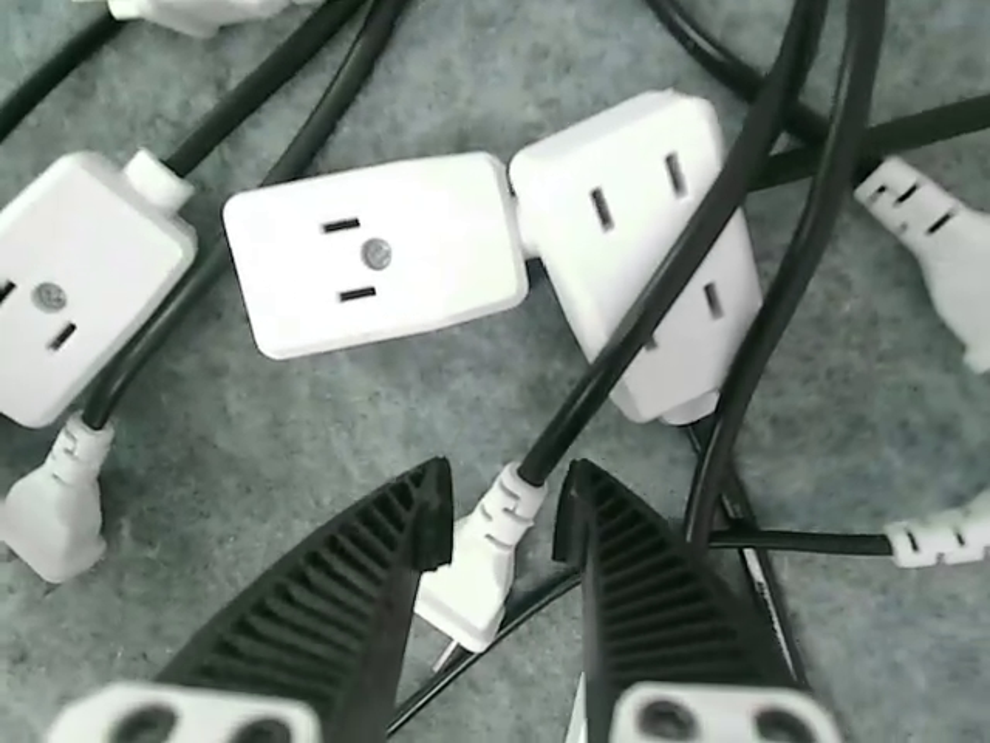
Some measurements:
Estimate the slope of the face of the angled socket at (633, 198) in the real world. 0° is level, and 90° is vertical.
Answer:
9°
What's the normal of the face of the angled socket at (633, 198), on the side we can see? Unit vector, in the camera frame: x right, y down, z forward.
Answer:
x=-0.06, y=0.14, z=-0.99
